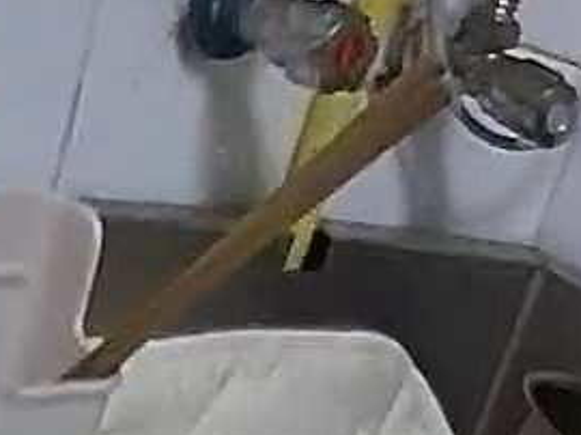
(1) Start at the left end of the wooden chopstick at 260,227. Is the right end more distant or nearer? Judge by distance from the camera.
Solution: Nearer
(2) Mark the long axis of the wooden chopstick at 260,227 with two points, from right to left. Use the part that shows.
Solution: 445,73 and 74,385
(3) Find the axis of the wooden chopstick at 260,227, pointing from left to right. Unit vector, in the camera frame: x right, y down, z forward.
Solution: (0.73, -0.62, -0.29)
